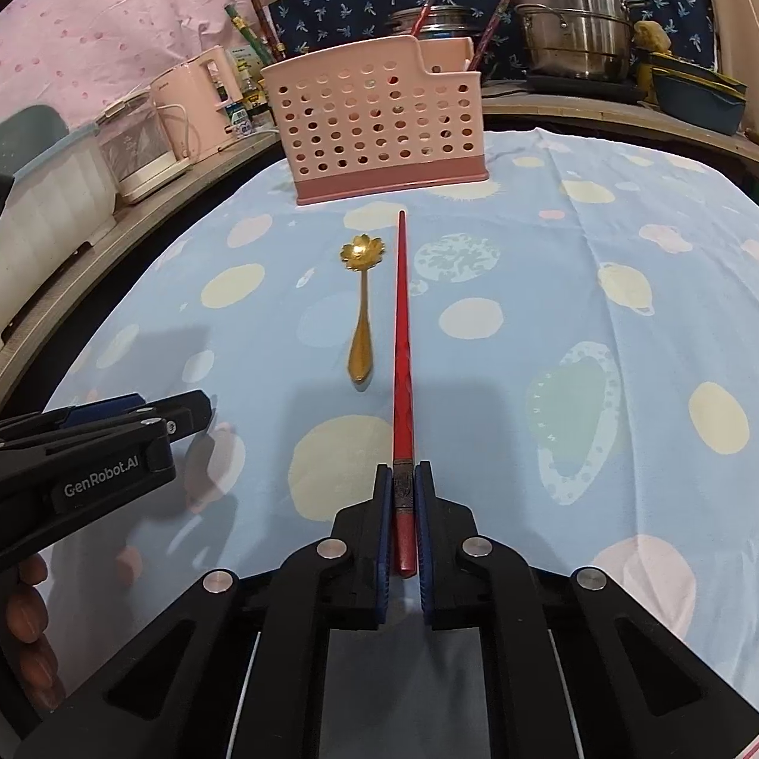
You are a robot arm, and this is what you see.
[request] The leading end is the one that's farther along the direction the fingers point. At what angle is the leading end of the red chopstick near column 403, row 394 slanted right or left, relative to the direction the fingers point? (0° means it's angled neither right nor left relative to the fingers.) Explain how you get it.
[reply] Ends: upper column 401, row 211; lower column 405, row 577
Axis, lower to upper (right, down, forward): (0.03, -0.75, 0.66)
Fingers: (0.06, -0.24, 0.97)
Result: 1 degree left
